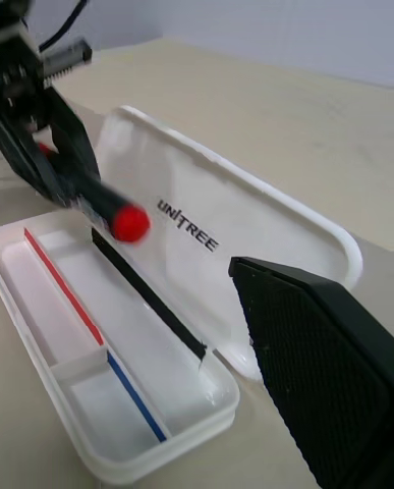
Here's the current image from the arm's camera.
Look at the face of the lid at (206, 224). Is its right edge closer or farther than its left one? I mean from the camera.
Closer
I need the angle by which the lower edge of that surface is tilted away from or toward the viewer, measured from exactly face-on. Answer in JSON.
{"direction": "toward", "degrees": 2}
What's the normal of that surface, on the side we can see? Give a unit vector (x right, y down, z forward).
x=-0.64, y=0.01, z=-0.77
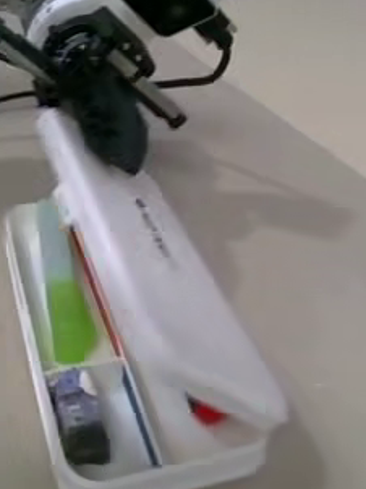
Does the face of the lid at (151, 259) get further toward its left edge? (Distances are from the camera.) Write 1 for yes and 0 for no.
0
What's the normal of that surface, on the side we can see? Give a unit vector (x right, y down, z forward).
x=0.58, y=-0.71, z=-0.39
